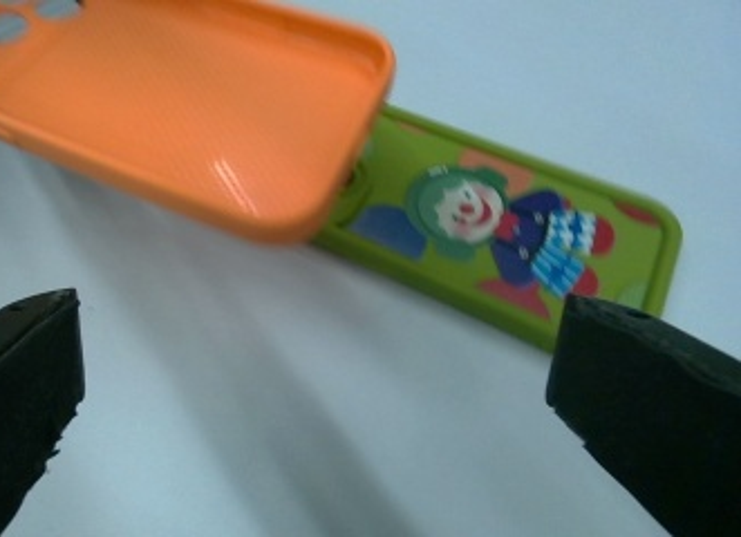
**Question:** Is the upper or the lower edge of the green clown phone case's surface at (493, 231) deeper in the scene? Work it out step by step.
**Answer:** Normal (right, down, forward): x=0.11, y=-0.47, z=-0.88
Result: upper

